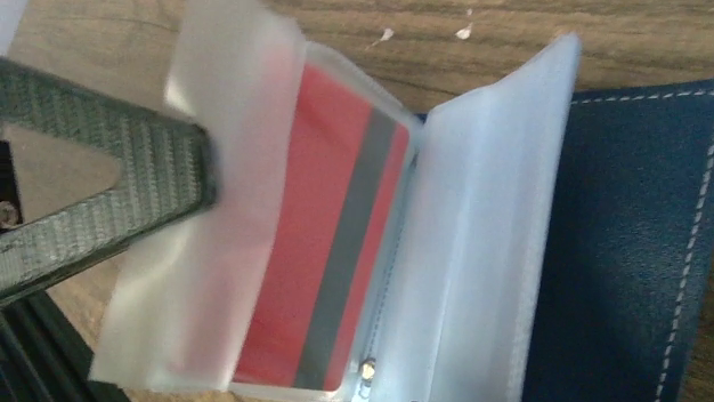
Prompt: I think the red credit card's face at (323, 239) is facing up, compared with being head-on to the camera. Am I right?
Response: no

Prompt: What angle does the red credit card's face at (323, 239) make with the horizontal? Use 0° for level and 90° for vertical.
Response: 81 degrees

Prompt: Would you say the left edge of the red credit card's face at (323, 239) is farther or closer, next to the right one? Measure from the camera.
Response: closer

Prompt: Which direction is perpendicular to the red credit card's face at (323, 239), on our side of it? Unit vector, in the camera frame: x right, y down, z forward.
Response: (0.69, 0.10, -0.72)

